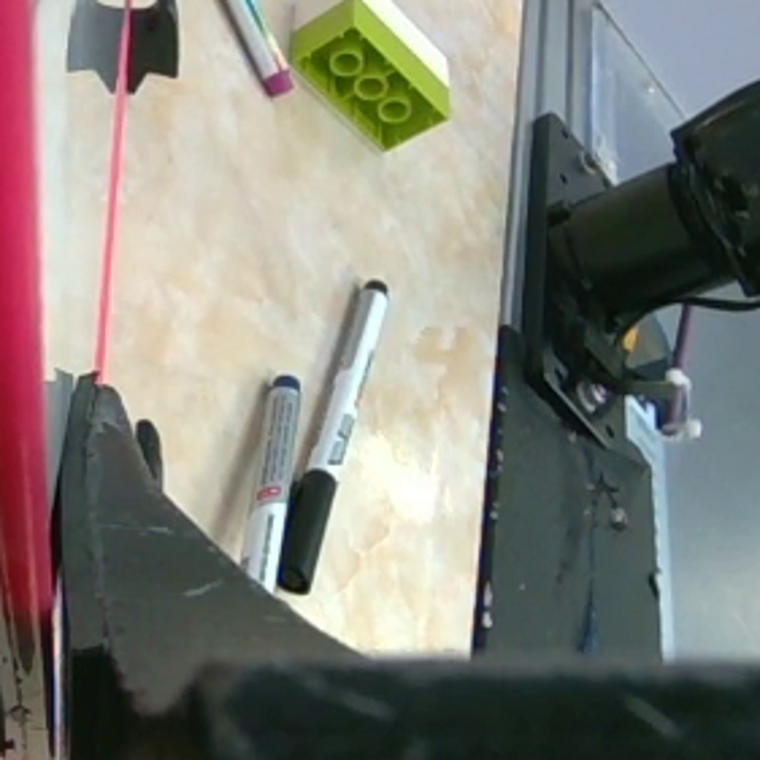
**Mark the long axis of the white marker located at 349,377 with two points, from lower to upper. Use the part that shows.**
323,473 and 375,281

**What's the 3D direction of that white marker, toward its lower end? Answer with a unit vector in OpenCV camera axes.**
x=-0.16, y=0.66, z=-0.73

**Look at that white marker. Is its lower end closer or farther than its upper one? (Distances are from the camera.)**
closer

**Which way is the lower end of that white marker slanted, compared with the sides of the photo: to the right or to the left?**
to the left

